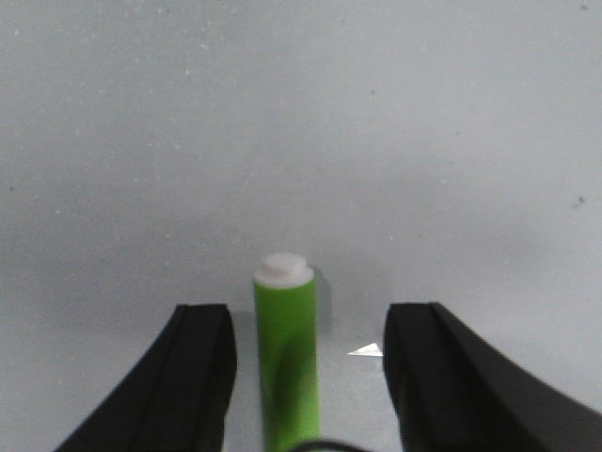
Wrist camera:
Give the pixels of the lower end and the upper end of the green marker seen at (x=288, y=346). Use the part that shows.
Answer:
(x=294, y=450) and (x=282, y=253)
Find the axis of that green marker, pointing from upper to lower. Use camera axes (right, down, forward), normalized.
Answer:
x=0.05, y=0.97, z=0.22
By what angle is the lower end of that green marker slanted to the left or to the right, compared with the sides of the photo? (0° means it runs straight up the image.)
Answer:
to the right by 3°
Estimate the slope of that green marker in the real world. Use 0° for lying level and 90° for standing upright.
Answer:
1°
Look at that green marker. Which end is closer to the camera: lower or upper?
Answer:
the upper end
